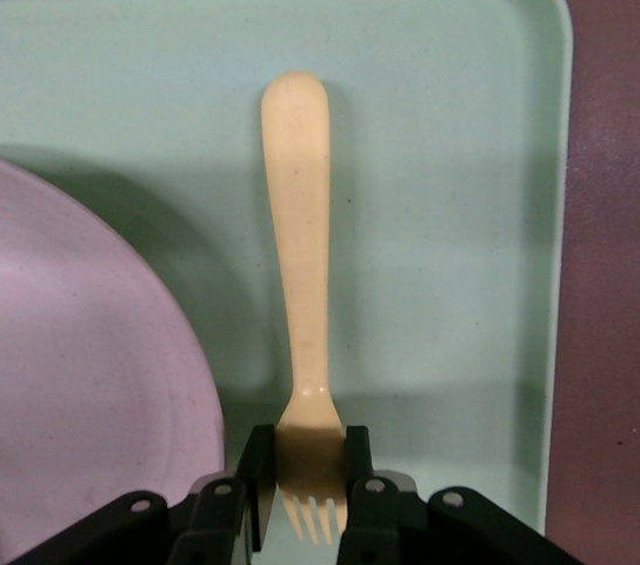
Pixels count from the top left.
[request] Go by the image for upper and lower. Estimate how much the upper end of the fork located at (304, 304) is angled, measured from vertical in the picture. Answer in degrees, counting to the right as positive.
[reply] -3
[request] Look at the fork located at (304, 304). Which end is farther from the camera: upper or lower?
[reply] The lower end.
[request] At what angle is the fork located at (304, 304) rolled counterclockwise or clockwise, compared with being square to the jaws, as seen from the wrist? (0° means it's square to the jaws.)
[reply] 1° counterclockwise.
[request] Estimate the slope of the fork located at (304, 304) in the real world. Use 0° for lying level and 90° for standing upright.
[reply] 4°.
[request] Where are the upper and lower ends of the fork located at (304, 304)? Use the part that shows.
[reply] (293, 72) and (316, 544)
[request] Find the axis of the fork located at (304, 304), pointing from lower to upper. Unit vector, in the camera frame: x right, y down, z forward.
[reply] (-0.04, -0.99, -0.13)
